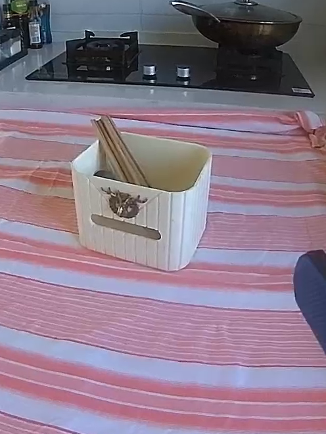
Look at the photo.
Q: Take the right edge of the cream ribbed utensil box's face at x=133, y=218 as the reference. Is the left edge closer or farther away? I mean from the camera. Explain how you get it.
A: Normal (right, down, forward): (-0.33, 0.57, -0.75)
Result: Farther away
